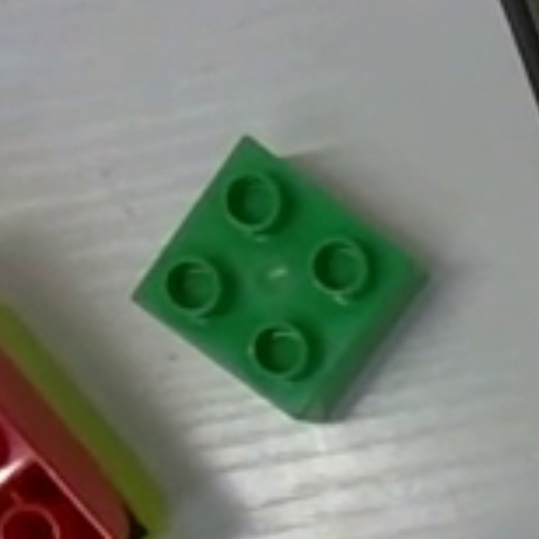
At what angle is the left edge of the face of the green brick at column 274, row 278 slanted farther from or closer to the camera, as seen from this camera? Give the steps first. Normal (right, down, forward): [-0.22, -0.11, -0.97]
Result: 12° farther from the camera
